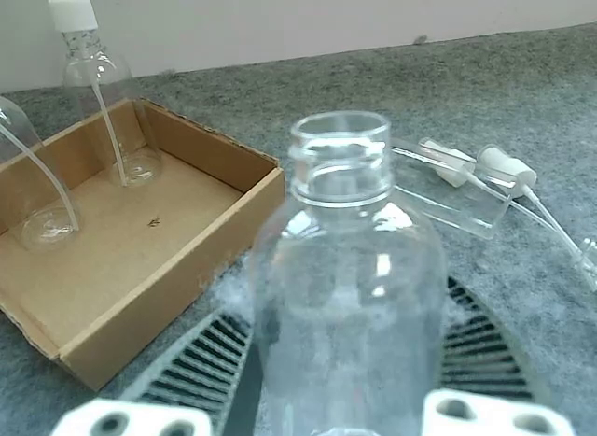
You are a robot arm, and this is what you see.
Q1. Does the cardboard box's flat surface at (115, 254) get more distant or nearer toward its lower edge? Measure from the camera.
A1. Nearer.

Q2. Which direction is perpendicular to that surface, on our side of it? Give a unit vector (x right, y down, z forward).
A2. x=-0.03, y=-0.69, z=-0.73

